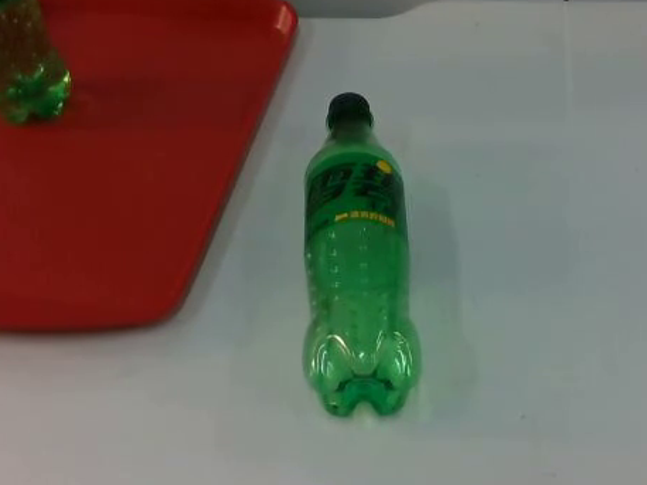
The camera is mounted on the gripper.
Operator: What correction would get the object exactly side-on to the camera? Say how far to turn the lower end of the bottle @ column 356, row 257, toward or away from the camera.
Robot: Turn it 39 degrees away from the camera
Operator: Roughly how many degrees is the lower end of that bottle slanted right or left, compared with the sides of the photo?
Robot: 2 degrees right
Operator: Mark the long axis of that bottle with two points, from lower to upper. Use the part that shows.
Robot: column 360, row 415 and column 352, row 94
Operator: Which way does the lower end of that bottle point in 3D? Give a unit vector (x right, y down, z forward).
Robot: [0.00, 0.78, -0.62]
